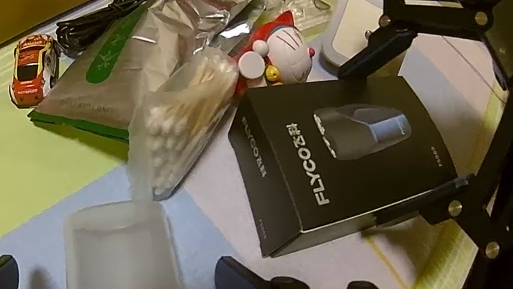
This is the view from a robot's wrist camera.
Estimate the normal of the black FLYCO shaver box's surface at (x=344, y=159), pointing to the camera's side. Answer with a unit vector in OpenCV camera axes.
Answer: (0.22, -0.52, -0.83)
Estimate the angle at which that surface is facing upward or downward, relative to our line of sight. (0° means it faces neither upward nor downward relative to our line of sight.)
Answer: 32 deg upward.
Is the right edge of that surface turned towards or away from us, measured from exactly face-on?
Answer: Away from us.
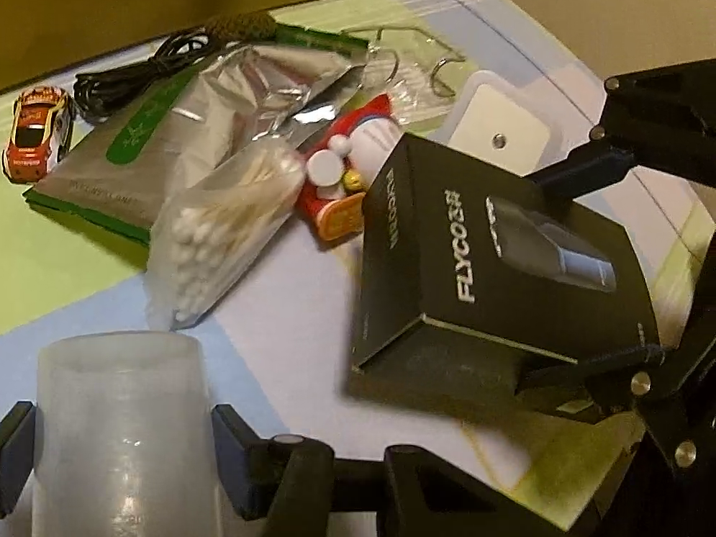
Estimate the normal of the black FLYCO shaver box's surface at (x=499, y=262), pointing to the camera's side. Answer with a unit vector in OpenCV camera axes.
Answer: (0.39, -0.52, -0.76)
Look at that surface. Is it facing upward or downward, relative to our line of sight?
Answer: Upward.
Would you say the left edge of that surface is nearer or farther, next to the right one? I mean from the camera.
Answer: Nearer.
